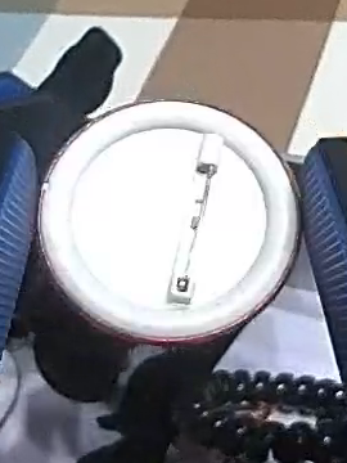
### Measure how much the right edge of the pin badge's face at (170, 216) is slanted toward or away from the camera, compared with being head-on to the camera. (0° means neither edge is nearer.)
Away by 1°

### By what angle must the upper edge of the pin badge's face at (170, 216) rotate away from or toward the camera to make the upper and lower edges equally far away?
Turn it toward the camera by 24°

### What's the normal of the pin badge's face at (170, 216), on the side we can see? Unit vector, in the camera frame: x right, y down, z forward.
x=0.01, y=-0.39, z=-0.92

